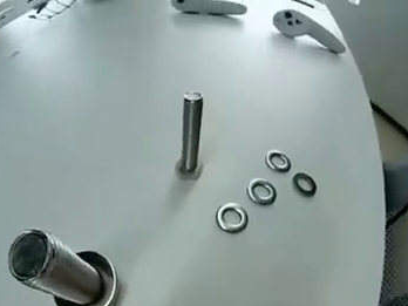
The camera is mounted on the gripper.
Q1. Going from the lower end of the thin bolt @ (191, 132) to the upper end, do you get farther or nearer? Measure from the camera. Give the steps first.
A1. Ends: upper (193, 91); lower (188, 174)
Axis, lower to upper (right, down, forward): [0.09, -0.66, -0.75]
Result: nearer

